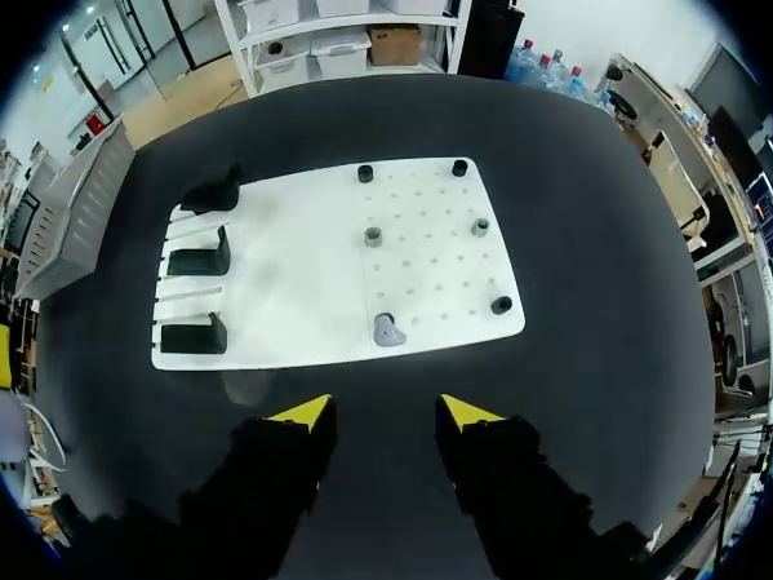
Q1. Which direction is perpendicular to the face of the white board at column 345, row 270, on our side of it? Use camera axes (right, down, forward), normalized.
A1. x=0.01, y=-0.30, z=-0.95

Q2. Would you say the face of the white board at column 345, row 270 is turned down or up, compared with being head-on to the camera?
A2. up

